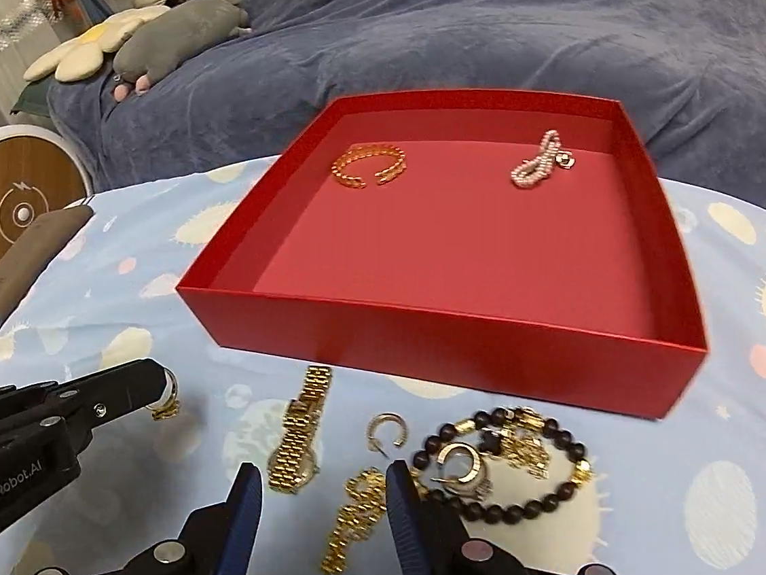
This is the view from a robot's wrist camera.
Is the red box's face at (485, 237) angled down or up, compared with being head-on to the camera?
up
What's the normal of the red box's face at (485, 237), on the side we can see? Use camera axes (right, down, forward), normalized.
[-0.19, -0.69, -0.70]
